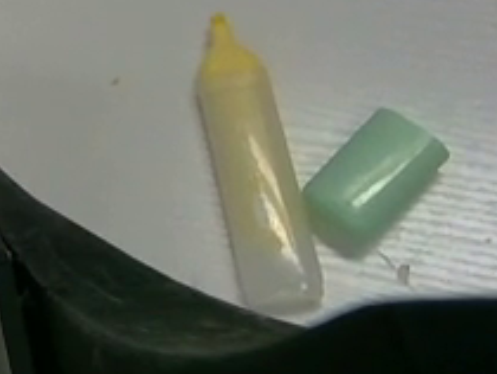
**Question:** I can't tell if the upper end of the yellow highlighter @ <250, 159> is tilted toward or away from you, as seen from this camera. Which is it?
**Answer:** Away from me.

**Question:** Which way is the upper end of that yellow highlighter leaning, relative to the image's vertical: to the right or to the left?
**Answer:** To the left.

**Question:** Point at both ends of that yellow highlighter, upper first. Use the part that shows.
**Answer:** <213, 16> and <289, 312>

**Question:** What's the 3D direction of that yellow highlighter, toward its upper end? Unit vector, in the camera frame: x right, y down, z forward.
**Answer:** (-0.19, -0.94, 0.28)

